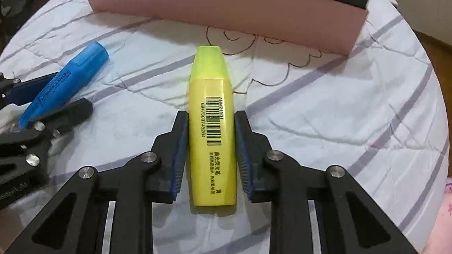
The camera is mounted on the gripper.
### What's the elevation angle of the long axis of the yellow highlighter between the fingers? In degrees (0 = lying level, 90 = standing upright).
8 degrees

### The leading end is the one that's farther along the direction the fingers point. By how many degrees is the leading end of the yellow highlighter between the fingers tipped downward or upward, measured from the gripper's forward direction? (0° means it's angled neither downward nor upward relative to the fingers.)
43 degrees up

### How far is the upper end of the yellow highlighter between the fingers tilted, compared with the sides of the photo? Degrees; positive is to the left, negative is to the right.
3

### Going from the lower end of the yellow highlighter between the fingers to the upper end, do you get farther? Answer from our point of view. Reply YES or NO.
YES

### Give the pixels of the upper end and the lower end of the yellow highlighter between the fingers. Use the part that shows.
[207, 45] and [216, 206]

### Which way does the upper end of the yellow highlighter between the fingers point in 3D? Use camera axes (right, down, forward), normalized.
x=-0.08, y=-0.96, z=0.27

